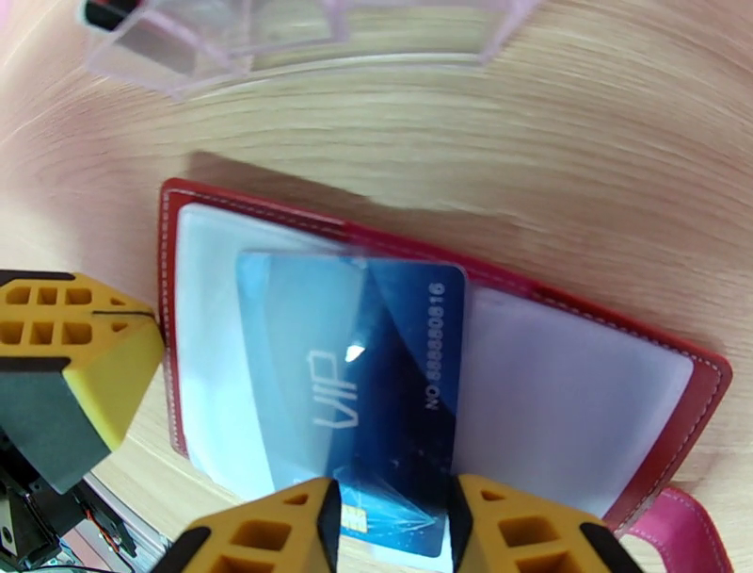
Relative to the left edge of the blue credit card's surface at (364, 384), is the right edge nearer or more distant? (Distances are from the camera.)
nearer
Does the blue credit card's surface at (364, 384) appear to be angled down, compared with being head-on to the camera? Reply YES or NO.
YES
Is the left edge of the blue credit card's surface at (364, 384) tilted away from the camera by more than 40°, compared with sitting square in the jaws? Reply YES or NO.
NO
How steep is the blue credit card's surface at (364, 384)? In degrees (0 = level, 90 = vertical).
1°
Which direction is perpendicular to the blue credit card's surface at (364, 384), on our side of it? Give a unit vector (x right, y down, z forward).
[-0.37, 0.24, -0.90]
